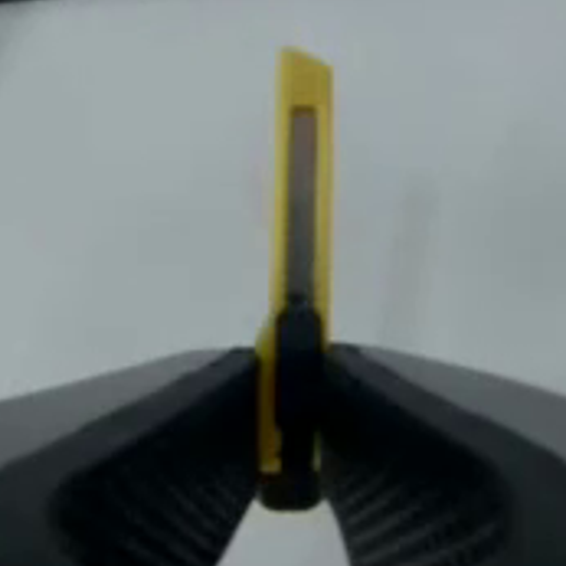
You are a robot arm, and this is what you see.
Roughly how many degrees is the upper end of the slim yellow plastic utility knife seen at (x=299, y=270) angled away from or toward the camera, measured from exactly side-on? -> 3 degrees away.
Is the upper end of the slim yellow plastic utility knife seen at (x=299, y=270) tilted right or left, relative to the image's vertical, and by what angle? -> 4 degrees right.
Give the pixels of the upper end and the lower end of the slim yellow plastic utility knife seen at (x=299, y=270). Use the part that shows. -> (x=314, y=52) and (x=282, y=509)
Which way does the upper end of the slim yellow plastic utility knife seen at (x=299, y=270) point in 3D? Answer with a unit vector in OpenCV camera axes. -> x=0.08, y=-1.00, z=0.01
